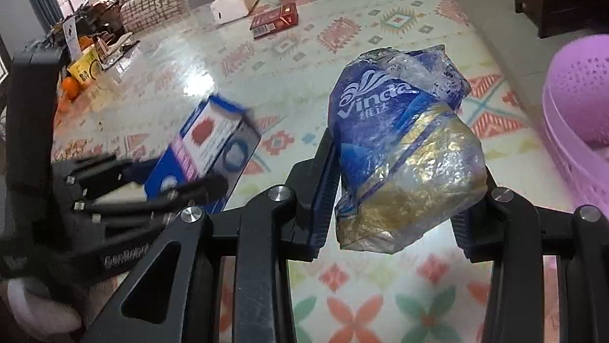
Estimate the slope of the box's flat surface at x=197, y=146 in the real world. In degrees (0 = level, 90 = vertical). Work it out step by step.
Normal (right, down, forward): [-0.23, -0.39, -0.89]
Up: [-0.38, -0.57, -0.73]
Result: 16 degrees
